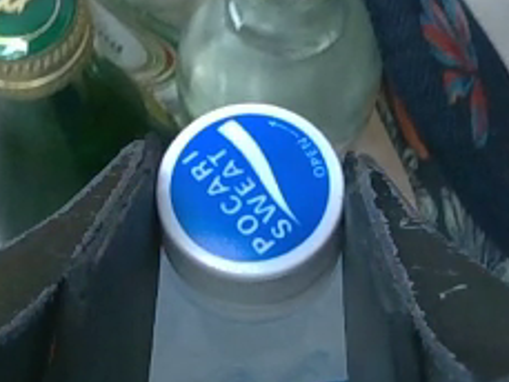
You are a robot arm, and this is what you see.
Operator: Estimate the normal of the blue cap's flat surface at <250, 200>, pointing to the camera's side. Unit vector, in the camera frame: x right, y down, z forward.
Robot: x=-0.03, y=-0.38, z=-0.92
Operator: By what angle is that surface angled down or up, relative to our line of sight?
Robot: Up by 22 degrees
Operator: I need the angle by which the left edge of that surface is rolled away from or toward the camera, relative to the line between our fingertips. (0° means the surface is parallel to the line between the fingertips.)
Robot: Toward by 1 degree
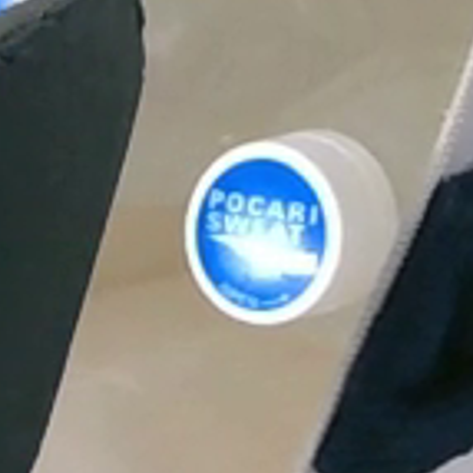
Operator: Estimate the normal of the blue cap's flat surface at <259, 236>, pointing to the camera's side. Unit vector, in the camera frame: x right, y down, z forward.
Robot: x=-0.46, y=0.09, z=-0.88
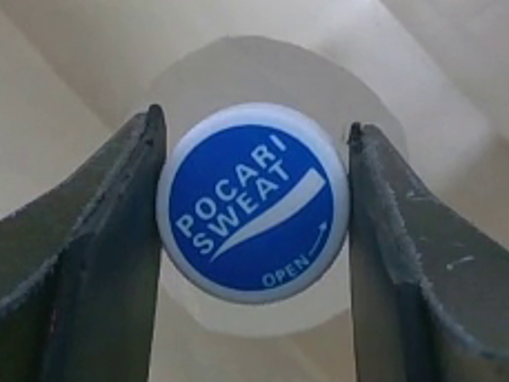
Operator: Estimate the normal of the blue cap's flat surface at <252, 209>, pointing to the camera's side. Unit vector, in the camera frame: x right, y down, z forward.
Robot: x=-0.05, y=0.13, z=-0.99
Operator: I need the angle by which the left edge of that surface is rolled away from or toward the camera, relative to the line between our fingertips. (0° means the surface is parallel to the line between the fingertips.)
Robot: 0 degrees
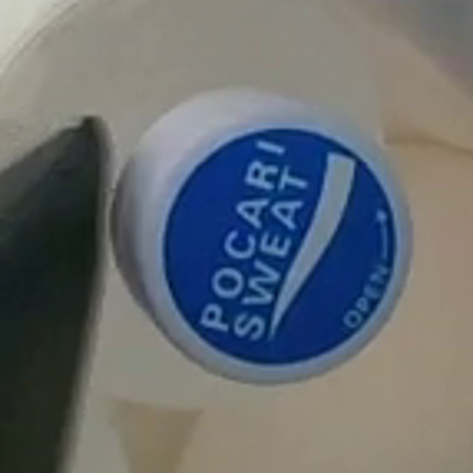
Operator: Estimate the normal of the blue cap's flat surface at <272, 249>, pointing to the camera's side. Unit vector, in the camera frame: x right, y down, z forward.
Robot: x=0.16, y=0.15, z=-0.98
